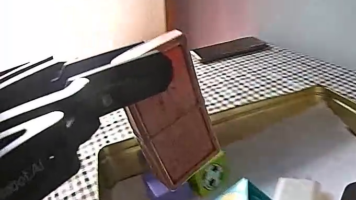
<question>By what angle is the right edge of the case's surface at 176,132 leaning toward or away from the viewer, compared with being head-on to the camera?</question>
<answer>away from the viewer by 28°</answer>
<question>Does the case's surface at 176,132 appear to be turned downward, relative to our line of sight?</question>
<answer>yes</answer>
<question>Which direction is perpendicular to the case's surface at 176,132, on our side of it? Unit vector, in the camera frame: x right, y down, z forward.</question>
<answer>(0.42, 0.33, -0.84)</answer>
